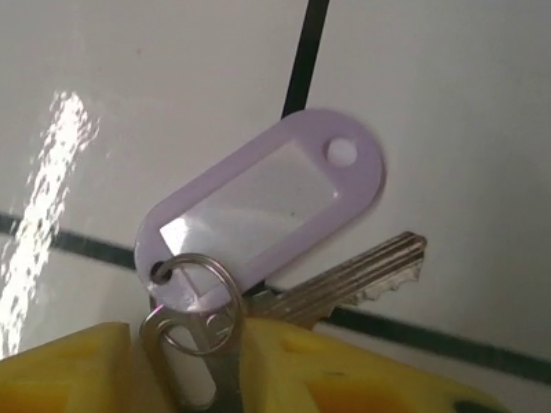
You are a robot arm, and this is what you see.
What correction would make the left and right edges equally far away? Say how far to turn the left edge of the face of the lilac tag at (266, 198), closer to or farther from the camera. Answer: Turn it 3° farther from the camera
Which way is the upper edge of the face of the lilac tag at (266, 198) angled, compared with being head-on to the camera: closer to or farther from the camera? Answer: Farther
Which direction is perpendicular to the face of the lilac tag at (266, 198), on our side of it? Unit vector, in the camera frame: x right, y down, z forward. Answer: x=0.06, y=-0.13, z=-0.99
